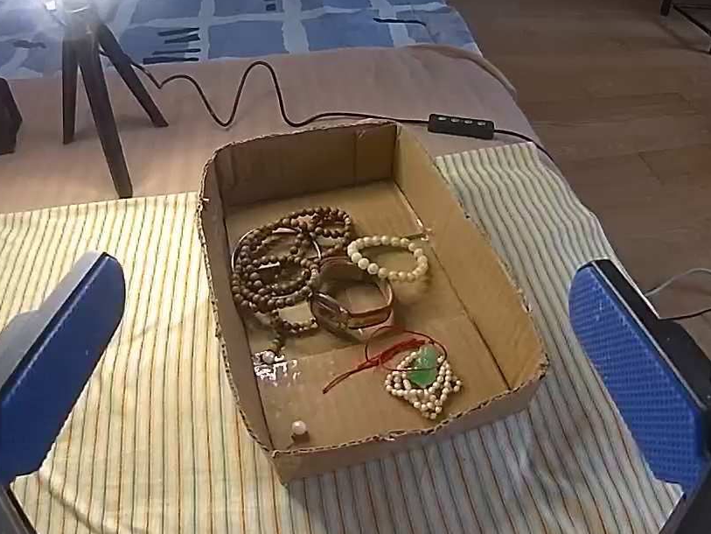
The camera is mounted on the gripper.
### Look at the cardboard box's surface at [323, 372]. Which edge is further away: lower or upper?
upper

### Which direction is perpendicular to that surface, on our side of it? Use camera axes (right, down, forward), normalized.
(0.02, -0.64, -0.77)

